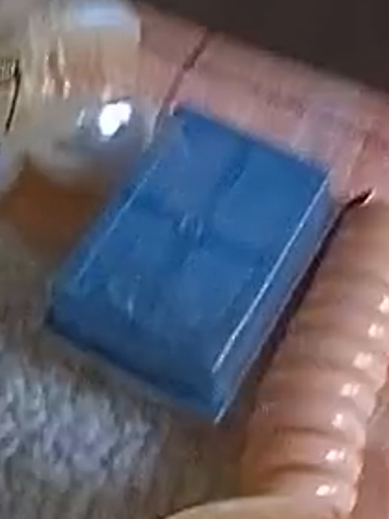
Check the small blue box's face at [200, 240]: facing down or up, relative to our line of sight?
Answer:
Up
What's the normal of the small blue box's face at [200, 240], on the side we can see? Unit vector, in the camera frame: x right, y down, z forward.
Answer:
x=0.01, y=-0.49, z=-0.87
